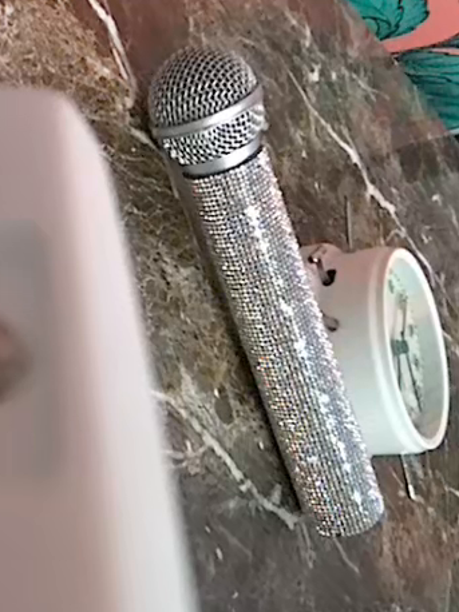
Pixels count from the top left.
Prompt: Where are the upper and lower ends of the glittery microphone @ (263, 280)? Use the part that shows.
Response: (187, 48) and (346, 535)

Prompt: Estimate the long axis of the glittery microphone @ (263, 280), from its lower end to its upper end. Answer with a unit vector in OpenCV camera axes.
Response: x=-0.29, y=-0.85, z=-0.44

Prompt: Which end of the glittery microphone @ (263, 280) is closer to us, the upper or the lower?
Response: Upper

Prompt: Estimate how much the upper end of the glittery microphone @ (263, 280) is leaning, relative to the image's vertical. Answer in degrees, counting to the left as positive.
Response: 18

